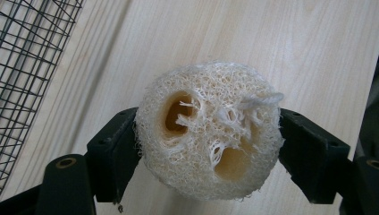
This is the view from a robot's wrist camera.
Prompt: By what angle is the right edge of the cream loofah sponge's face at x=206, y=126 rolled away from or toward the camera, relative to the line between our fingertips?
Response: 8° toward

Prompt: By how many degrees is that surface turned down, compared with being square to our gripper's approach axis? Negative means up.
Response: -14

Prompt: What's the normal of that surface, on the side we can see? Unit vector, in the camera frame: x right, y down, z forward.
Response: (-0.14, 0.06, -0.99)

